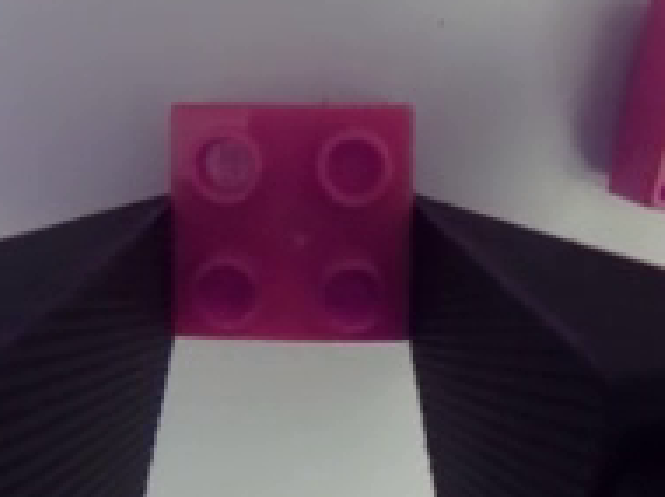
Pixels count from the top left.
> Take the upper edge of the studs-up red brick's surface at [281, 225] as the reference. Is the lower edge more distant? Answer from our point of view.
yes
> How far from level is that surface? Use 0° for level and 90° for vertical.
6 deg
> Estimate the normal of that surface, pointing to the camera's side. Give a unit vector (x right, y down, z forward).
x=0.05, y=0.22, z=-0.97
